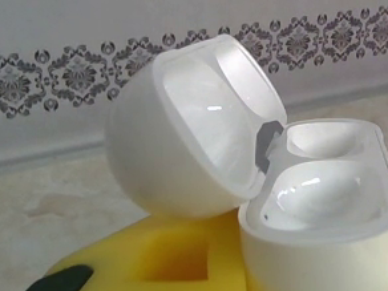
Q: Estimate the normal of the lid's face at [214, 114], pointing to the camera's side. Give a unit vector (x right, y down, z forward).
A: [0.76, -0.45, -0.47]
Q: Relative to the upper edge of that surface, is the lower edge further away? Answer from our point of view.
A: No.
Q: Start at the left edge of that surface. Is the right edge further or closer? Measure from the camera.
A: Further.
